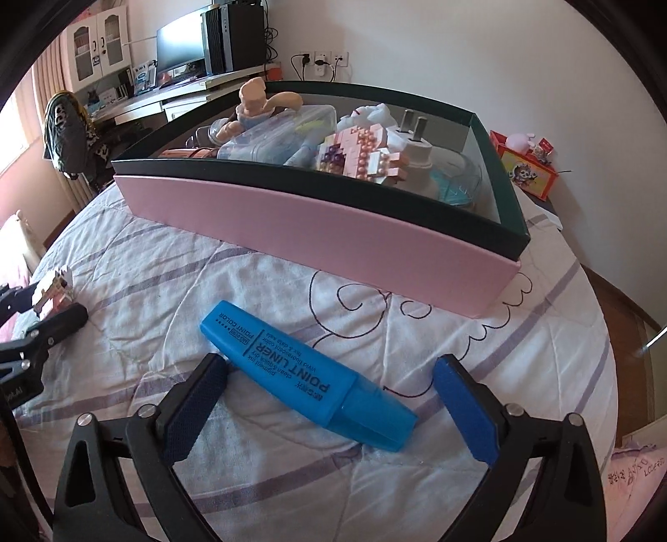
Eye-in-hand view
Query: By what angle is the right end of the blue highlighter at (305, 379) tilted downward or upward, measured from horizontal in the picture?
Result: Downward by 32°
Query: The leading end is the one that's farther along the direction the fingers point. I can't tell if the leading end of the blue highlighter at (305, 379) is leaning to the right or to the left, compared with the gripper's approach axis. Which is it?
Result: To the left
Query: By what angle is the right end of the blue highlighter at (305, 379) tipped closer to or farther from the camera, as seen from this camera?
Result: Closer to the camera by 19°
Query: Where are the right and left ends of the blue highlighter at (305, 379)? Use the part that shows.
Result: (409, 436) and (209, 311)
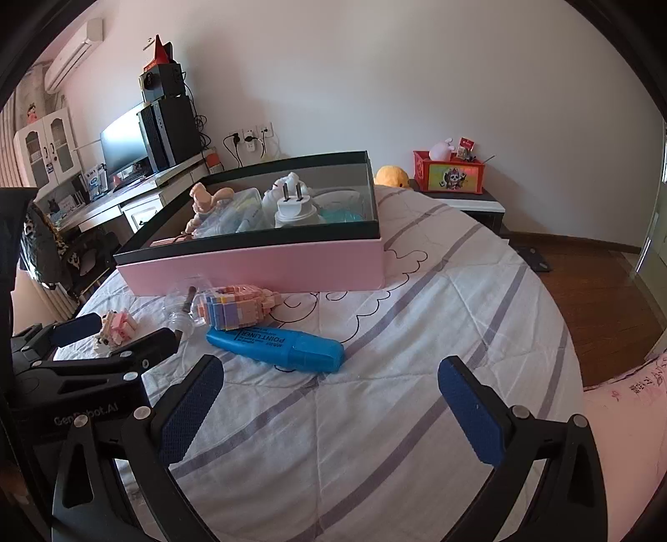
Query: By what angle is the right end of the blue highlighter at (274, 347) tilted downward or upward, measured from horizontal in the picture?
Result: Downward by 9°
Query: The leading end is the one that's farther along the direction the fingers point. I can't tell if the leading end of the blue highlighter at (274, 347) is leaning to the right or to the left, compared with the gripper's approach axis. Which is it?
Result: To the left
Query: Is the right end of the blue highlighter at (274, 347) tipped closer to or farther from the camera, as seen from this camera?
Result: Closer to the camera
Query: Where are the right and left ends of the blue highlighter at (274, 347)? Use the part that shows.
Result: (344, 356) and (206, 333)
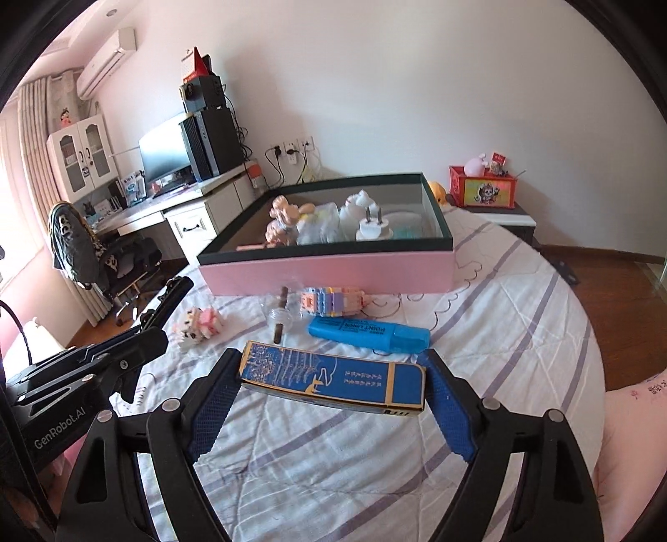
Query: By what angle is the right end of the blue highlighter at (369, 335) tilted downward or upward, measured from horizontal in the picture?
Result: Downward by 10°
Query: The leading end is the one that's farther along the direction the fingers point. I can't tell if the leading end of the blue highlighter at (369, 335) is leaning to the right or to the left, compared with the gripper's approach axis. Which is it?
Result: To the left
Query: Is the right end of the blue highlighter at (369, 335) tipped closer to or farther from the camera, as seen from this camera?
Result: Closer to the camera
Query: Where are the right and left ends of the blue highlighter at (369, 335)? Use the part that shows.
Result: (429, 345) and (308, 323)
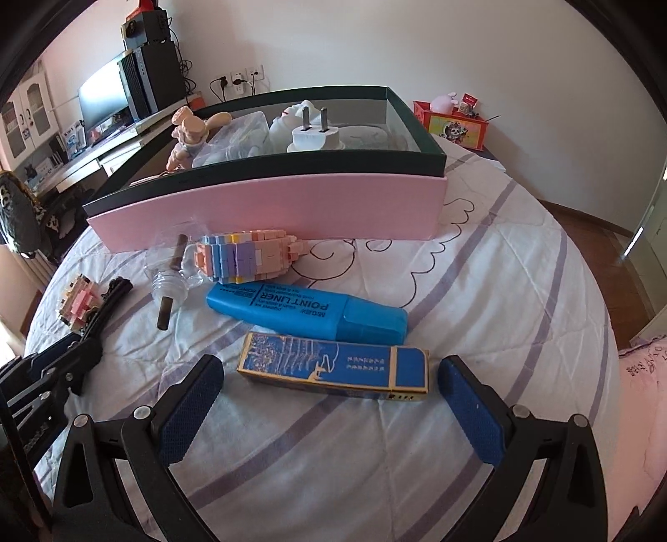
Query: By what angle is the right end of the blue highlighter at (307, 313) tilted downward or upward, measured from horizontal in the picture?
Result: Downward by 10°
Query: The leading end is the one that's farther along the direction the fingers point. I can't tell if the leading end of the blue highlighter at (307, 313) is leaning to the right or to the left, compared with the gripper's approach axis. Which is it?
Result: To the left
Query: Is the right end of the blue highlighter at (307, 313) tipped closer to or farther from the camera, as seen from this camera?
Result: Closer to the camera
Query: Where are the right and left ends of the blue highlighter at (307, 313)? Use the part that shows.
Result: (407, 328) and (207, 294)
